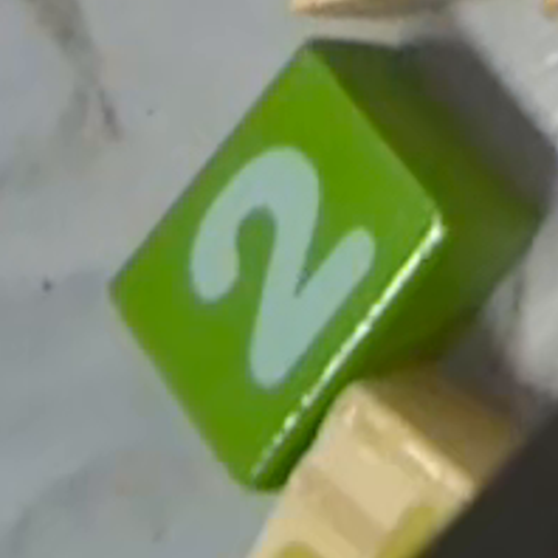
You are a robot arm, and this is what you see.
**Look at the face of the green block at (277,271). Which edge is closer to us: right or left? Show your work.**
Normal (right, down, forward): [-0.64, -0.04, -0.77]
Result: Right.

